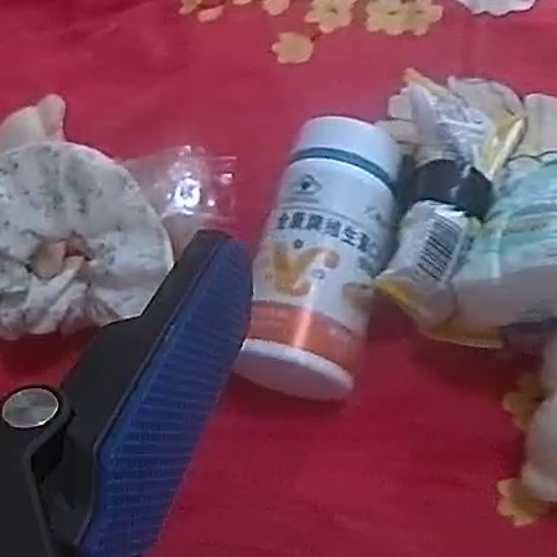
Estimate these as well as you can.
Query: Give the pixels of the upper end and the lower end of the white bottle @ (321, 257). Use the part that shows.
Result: (350, 118) and (294, 395)
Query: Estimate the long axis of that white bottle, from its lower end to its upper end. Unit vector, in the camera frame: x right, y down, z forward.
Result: x=0.22, y=-0.90, z=0.39
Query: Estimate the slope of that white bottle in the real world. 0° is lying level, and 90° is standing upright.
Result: 2 degrees
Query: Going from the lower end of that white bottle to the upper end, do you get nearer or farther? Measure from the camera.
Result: farther
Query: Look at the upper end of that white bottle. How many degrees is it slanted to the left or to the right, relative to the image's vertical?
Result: right by 12 degrees
